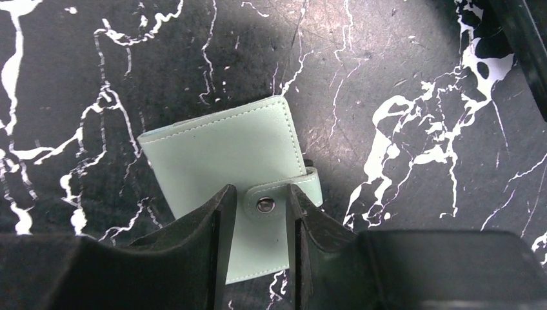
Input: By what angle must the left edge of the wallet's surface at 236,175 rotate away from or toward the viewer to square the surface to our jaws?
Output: Turn it 3° away from the viewer.
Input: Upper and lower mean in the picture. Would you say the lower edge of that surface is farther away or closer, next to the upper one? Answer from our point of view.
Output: Farther away.
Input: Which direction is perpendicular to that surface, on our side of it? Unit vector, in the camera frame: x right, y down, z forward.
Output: (0.07, 0.34, -0.94)
